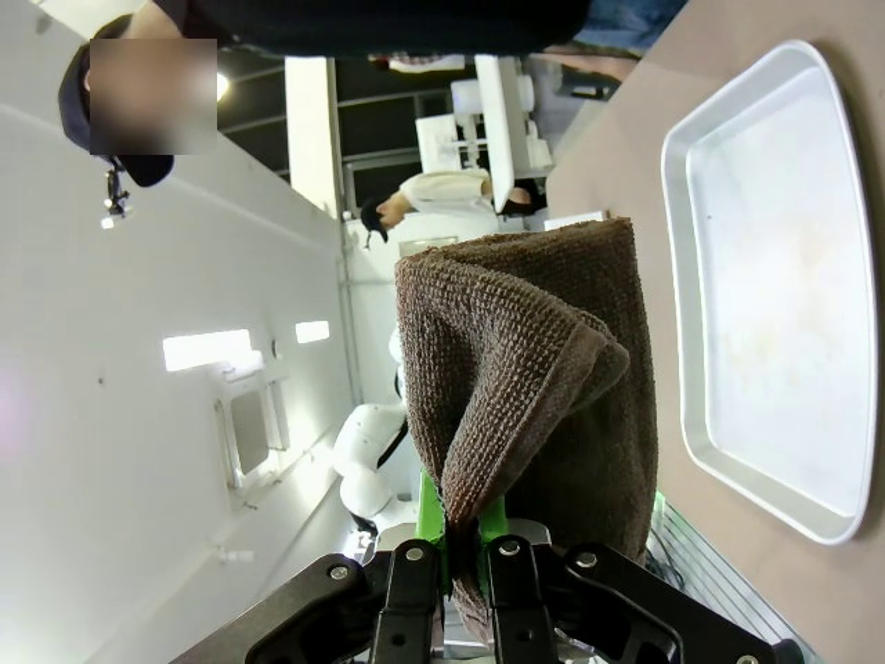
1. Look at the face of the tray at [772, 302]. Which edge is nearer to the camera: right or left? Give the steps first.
Normal (right, down, forward): [-0.99, 0.11, 0.02]
Result: The right edge.
